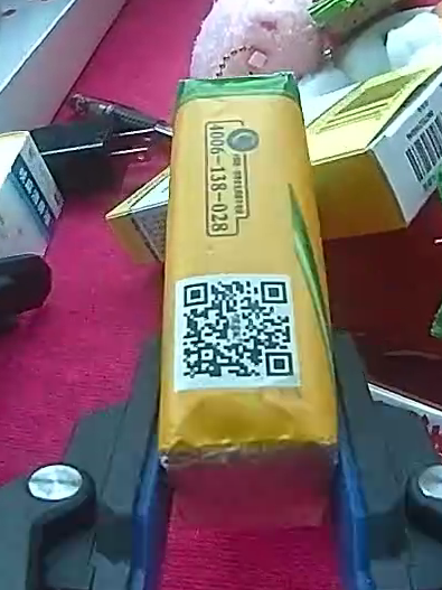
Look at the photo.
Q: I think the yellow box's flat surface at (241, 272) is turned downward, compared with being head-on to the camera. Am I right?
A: No.
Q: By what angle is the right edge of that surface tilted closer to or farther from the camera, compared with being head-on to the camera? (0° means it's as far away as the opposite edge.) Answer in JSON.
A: {"direction": "closer", "degrees": 4}
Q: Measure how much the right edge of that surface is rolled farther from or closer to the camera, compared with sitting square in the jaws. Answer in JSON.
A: {"direction": "closer", "degrees": 3}
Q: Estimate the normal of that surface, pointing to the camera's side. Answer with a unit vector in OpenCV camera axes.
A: (-0.08, -0.51, -0.86)
